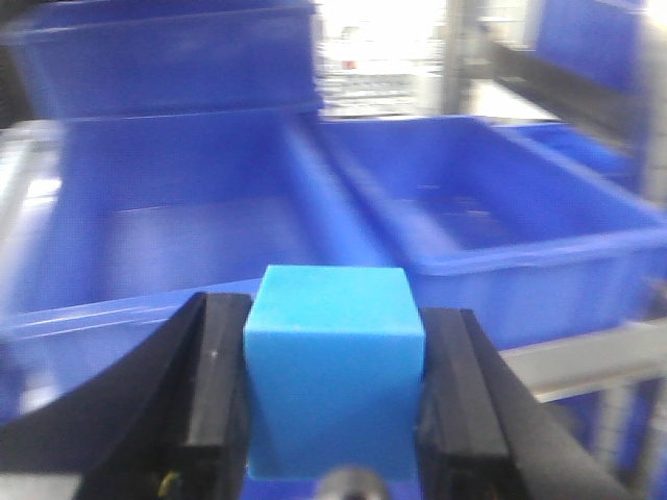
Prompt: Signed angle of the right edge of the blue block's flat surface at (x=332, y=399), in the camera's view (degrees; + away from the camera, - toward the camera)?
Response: 0

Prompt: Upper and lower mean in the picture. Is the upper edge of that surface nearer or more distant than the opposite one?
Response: Nearer

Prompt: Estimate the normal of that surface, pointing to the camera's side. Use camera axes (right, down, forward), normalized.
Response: x=0.00, y=0.43, z=-0.90

